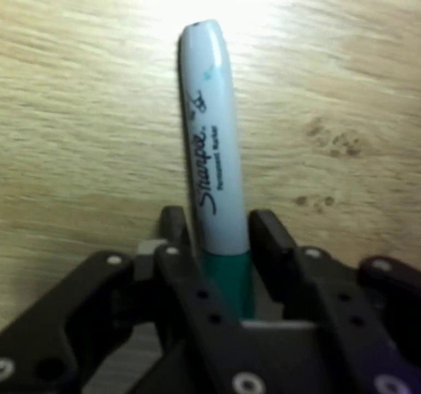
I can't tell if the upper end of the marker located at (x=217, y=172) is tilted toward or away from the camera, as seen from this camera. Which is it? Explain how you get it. Ends: upper (x=202, y=21); lower (x=231, y=319)
Axis, lower to upper (right, down, forward): (-0.10, -0.98, -0.19)
Result: toward
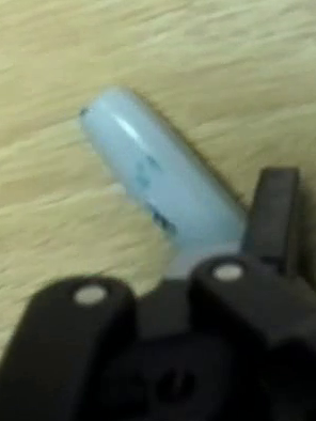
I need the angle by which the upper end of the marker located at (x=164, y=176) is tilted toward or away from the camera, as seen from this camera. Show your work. Ends: upper (x=100, y=93); lower (x=227, y=257)
Axis, lower to upper (right, down, forward): (-0.61, -0.79, 0.04)
Result: away by 4 degrees
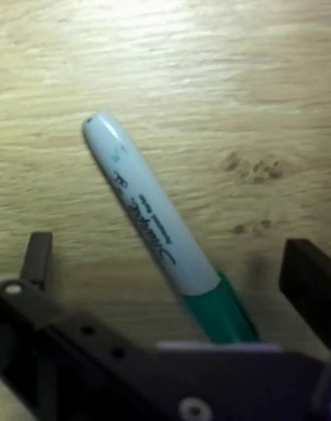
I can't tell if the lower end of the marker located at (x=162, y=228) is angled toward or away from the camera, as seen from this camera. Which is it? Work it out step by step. Ends: lower (x=240, y=350); upper (x=91, y=116)
Axis, upper to lower (right, down, forward): (0.51, 0.82, 0.26)
Result: away
